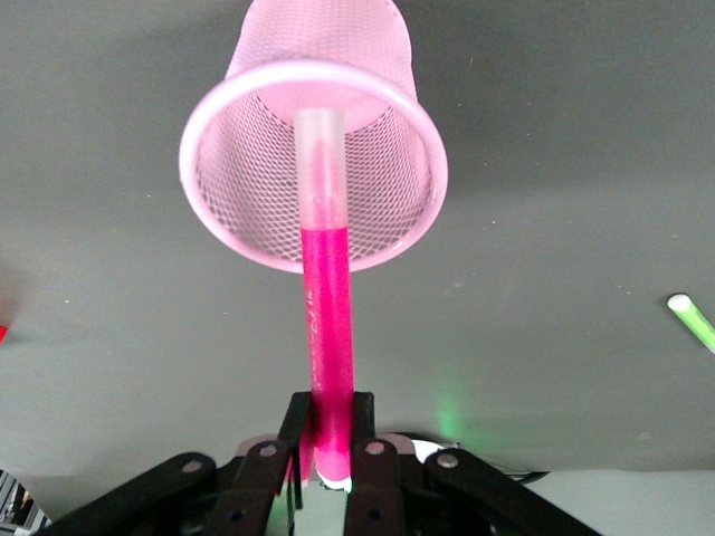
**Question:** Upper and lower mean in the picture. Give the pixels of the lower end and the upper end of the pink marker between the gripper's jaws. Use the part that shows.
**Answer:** column 338, row 490 and column 319, row 108

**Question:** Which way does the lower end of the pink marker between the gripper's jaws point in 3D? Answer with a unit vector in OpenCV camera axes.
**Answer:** [0.03, 0.97, 0.24]

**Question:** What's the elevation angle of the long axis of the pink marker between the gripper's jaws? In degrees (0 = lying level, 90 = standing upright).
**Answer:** 36 degrees

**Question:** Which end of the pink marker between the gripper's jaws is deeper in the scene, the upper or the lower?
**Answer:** Lower

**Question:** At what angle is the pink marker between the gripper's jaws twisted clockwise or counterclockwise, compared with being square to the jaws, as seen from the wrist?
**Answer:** 0 degrees

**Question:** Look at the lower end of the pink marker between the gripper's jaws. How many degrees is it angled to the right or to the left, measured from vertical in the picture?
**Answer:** Right by 3 degrees

